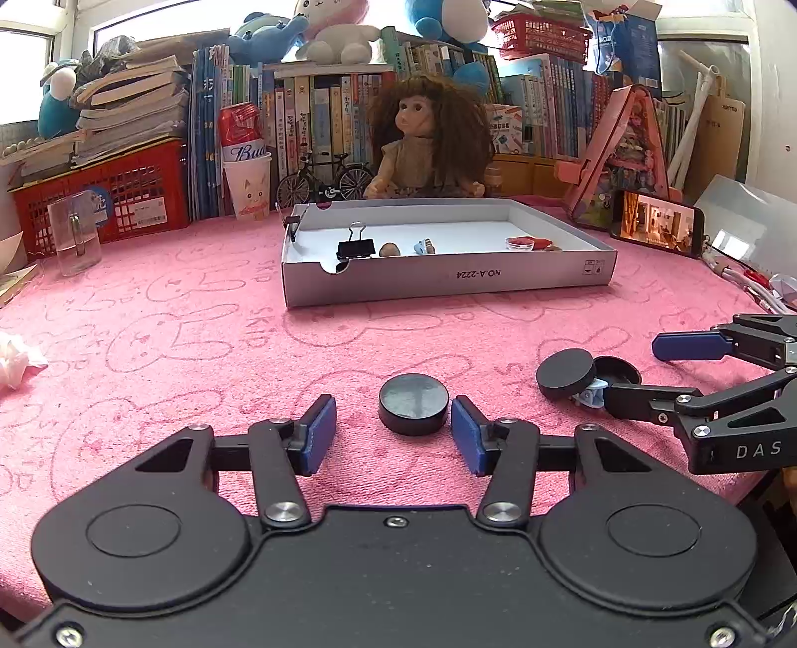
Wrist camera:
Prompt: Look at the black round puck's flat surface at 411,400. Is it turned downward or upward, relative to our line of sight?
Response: upward

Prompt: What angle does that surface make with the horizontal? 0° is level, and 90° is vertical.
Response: 2 deg

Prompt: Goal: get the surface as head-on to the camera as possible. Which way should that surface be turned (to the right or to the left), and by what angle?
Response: turn it 2 deg to the left

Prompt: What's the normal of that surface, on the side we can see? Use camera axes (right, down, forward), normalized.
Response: (0.00, -0.85, -0.52)

